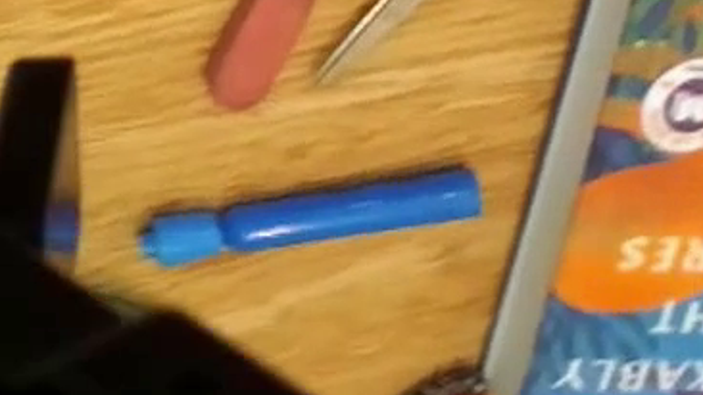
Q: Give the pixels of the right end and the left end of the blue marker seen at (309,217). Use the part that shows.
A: (479,190) and (141,245)
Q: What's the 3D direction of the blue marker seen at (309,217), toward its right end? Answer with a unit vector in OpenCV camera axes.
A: [0.97, -0.17, 0.17]
